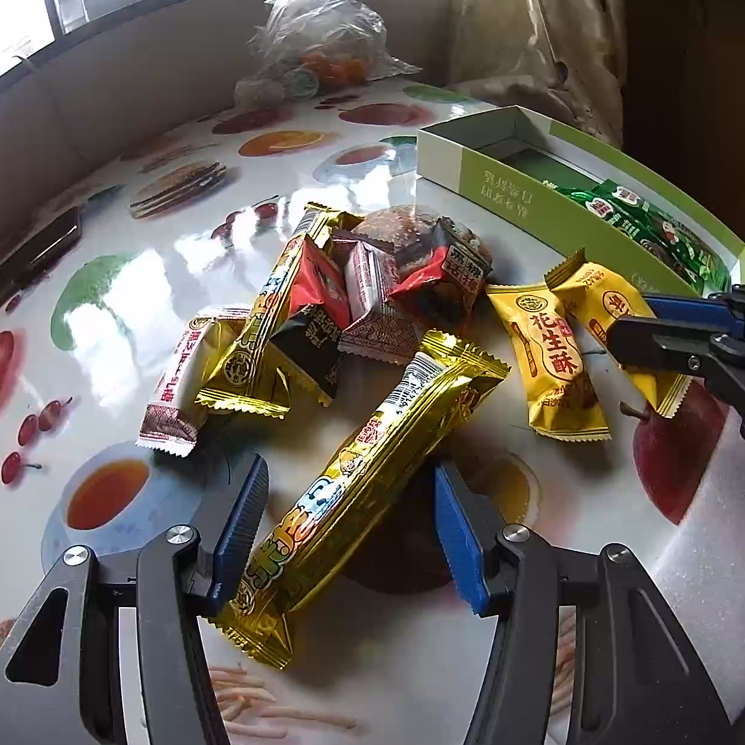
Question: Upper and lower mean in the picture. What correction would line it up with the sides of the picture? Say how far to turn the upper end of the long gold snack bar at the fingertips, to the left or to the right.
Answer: Turn it 39° to the left.

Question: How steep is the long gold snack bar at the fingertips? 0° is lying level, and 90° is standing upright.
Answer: 8°.

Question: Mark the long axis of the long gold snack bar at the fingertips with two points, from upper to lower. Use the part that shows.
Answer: (469, 339) and (226, 637)

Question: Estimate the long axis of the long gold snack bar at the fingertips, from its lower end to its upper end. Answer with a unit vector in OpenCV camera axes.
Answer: (0.61, -0.74, 0.28)

